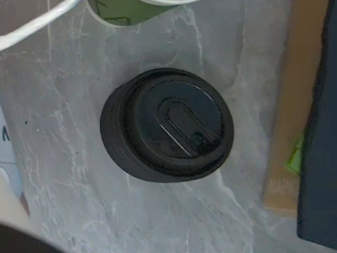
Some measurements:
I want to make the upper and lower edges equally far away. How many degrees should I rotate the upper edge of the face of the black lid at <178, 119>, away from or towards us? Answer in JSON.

{"turn": "towards", "degrees": 13}

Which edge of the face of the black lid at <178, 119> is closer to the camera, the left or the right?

left

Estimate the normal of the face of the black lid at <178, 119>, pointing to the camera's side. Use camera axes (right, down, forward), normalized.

[0.39, -0.19, -0.90]

